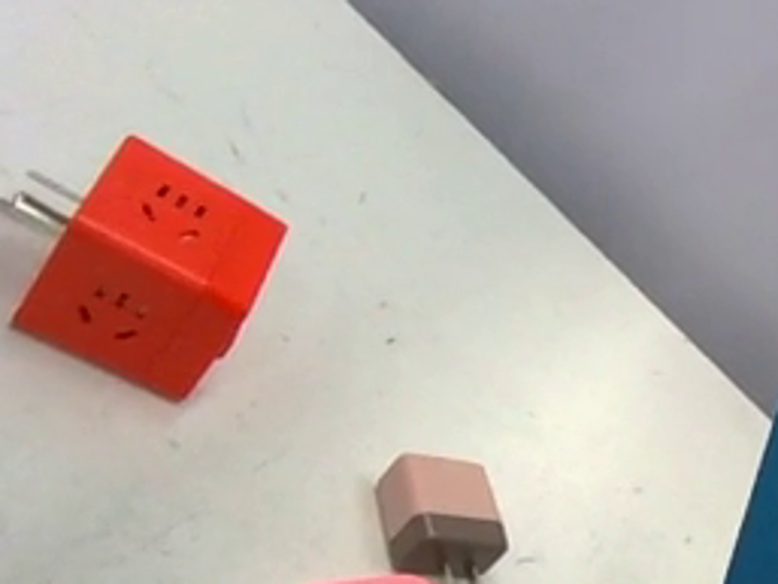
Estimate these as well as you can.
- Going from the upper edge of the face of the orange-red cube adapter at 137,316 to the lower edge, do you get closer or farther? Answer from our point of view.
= Farther.
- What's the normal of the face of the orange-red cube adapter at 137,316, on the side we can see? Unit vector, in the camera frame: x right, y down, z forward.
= (-0.20, 0.58, -0.79)
